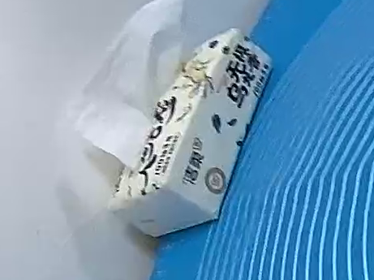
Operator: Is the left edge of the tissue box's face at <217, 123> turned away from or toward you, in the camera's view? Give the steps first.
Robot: Normal (right, down, forward): [0.55, -0.22, -0.81]
Result: toward
